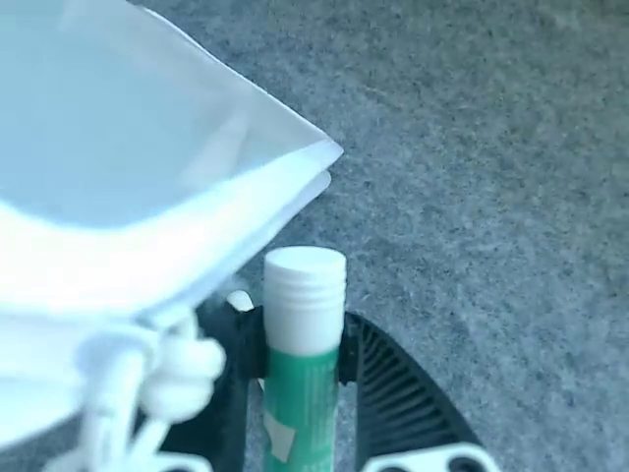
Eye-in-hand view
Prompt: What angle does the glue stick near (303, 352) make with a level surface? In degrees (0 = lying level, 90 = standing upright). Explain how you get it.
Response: Ends: upper (304, 247); lower (300, 471)
Axis, lower to upper (right, down, forward): x=0.02, y=-0.99, z=-0.10
Up: x=-0.01, y=-0.32, z=-0.95
Result: 25°

